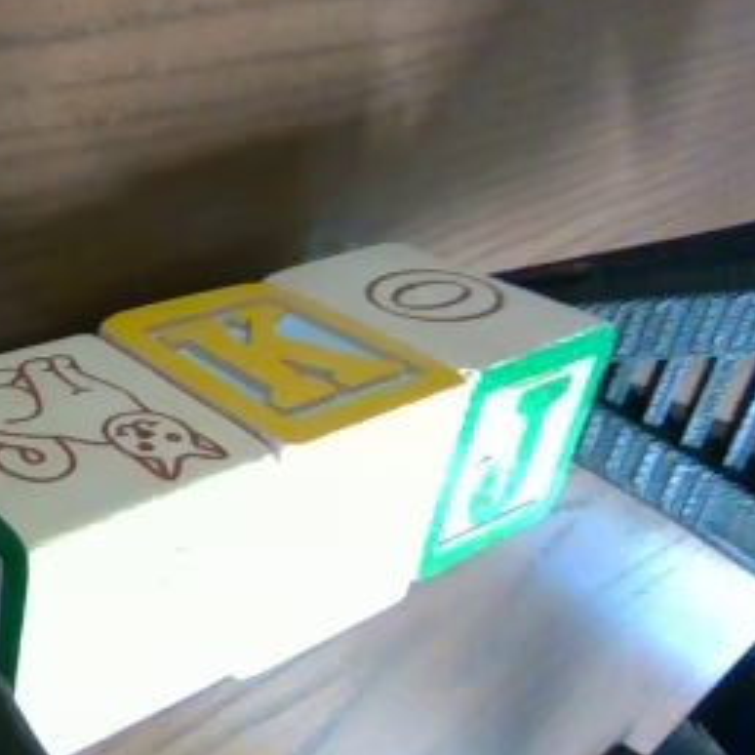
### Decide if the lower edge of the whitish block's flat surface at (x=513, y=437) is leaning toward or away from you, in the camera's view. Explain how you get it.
Normal (right, down, forward): [0.79, 0.37, -0.48]
Result: away

